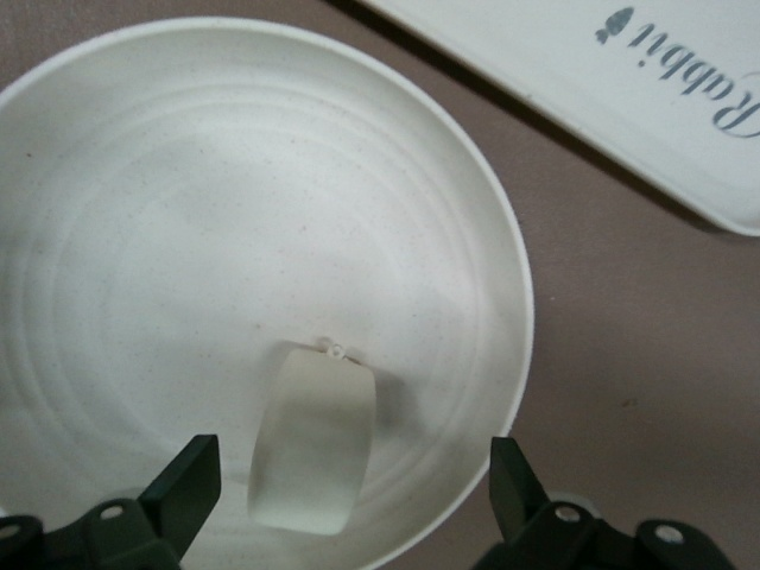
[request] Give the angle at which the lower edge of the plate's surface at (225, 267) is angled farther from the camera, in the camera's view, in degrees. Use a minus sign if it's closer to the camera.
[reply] 8
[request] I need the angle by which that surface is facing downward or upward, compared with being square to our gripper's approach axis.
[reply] 5° down
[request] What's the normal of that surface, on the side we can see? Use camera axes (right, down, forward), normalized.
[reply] [0.11, 0.17, -0.98]
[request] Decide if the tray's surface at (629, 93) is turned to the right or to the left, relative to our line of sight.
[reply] right
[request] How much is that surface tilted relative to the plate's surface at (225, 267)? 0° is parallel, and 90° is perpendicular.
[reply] 1°
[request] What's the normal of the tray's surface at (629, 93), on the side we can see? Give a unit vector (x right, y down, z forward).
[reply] [0.13, 0.17, -0.98]
